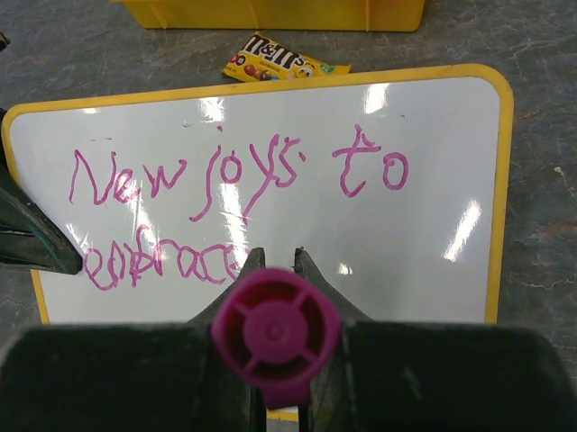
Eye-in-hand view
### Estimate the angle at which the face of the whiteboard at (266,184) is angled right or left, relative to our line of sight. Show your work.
Normal (right, down, forward): (-0.22, 0.19, -0.95)
Result: left by 17 degrees

